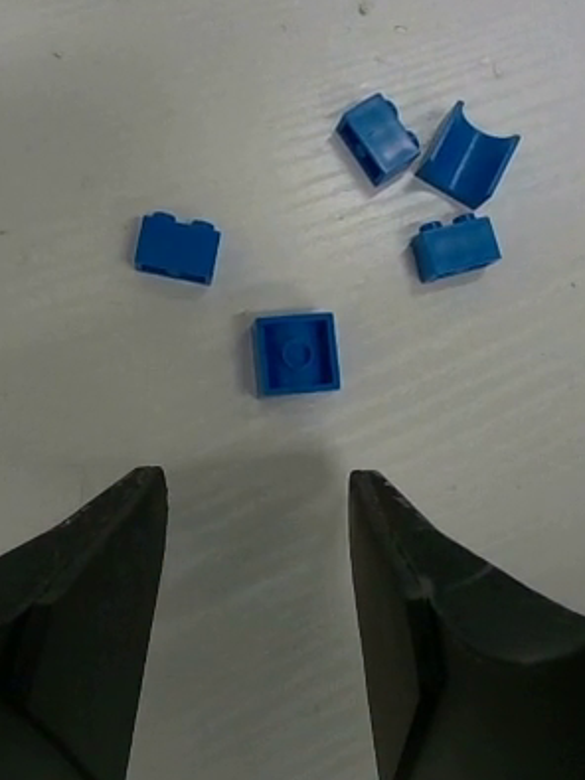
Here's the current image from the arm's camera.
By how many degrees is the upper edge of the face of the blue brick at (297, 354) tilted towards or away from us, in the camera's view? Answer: away from us by 8°
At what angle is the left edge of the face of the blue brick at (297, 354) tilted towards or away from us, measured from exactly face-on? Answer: towards us by 9°
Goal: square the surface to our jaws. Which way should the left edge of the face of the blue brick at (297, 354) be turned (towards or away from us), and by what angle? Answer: turn it away from us by 9°
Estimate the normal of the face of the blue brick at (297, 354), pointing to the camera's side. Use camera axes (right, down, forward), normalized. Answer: x=0.14, y=-0.10, z=-0.98
